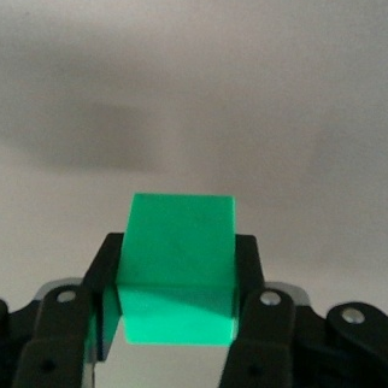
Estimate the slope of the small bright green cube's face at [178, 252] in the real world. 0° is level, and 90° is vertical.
88°
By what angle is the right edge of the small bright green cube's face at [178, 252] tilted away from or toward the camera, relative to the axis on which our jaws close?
0°
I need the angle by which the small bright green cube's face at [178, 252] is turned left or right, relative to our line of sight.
left by 5°
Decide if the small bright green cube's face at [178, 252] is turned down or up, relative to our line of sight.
up
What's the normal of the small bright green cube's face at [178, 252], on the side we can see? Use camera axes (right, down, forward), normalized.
[-0.04, -0.73, -0.68]
